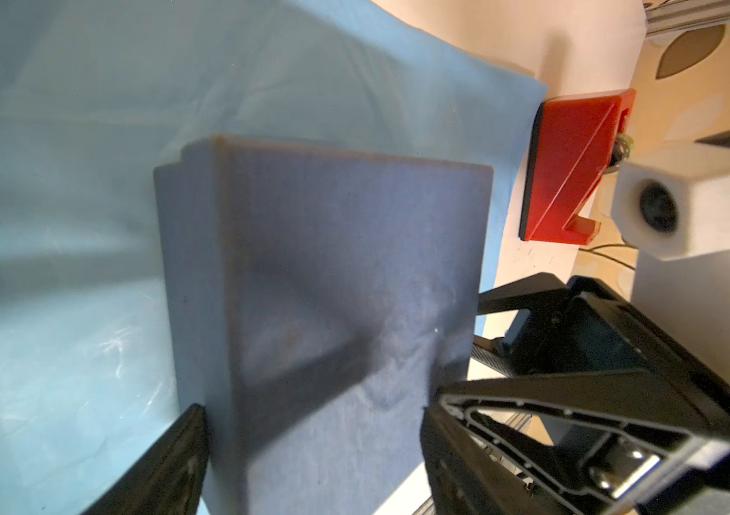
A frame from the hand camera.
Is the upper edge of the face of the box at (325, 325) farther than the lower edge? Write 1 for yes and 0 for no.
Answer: 0
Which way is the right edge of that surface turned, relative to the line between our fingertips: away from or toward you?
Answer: Away
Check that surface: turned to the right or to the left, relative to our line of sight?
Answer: Right
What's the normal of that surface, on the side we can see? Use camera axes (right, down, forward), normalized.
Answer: [0.72, 0.14, -0.68]
